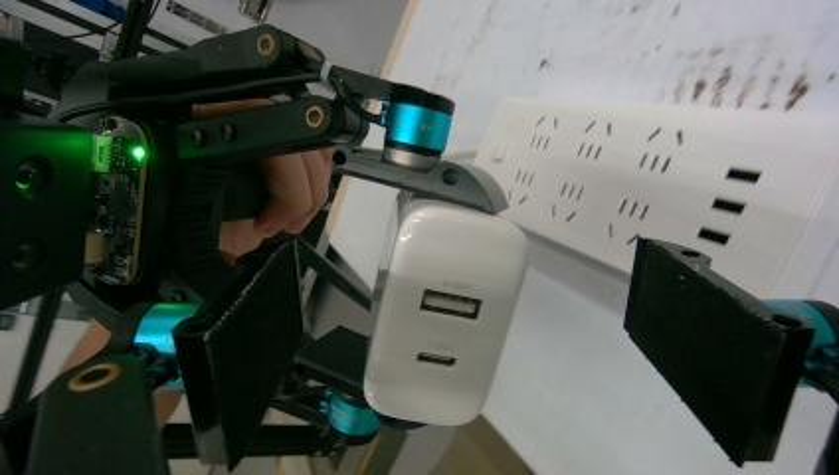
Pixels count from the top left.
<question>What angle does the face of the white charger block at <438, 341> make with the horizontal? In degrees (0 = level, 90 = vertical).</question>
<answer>61 deg.</answer>
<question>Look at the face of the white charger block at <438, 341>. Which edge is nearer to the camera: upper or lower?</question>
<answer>The upper edge.</answer>
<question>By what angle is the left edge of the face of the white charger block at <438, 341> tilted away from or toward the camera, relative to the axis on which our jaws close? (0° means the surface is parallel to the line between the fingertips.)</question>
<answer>3 deg away from the camera.</answer>
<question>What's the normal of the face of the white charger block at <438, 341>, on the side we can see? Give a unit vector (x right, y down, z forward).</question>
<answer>x=-0.04, y=0.26, z=-0.97</answer>
